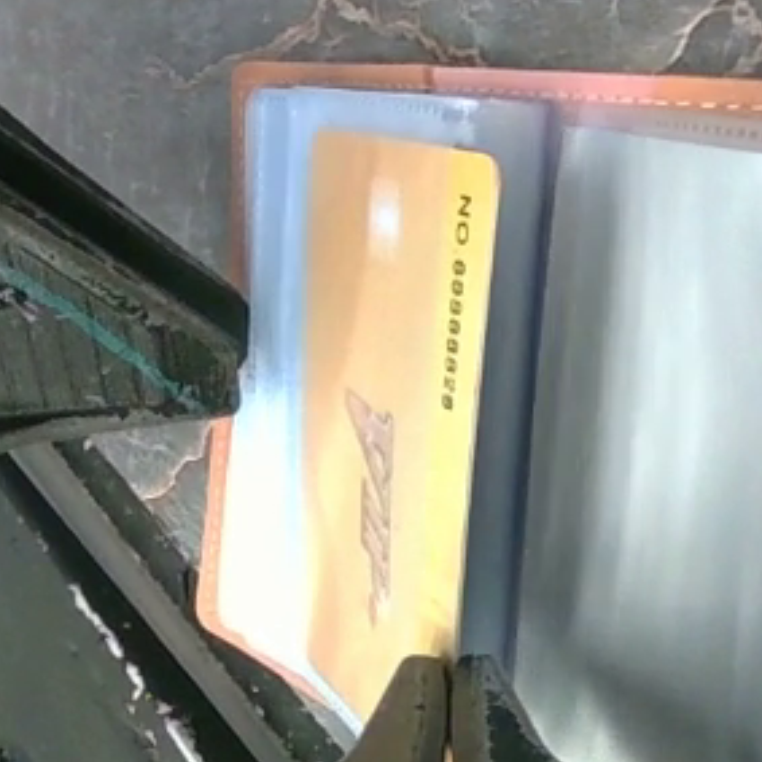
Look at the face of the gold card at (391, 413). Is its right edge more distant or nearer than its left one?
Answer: nearer
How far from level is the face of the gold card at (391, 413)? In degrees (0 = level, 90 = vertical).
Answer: 10 deg
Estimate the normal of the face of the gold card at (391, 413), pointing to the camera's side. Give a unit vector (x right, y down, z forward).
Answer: [-0.87, 0.02, -0.49]
